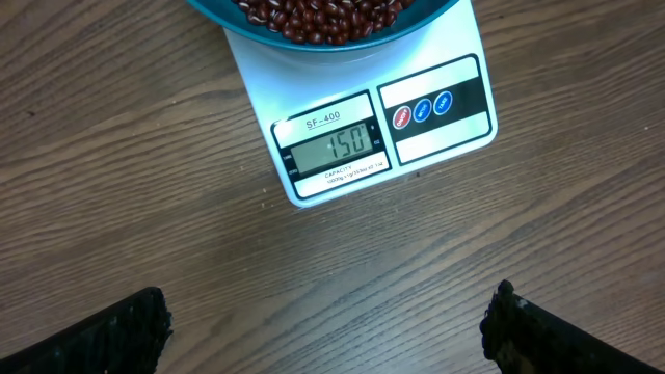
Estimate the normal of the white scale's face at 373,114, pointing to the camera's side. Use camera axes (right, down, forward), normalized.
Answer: x=0.06, y=0.24, z=-0.97
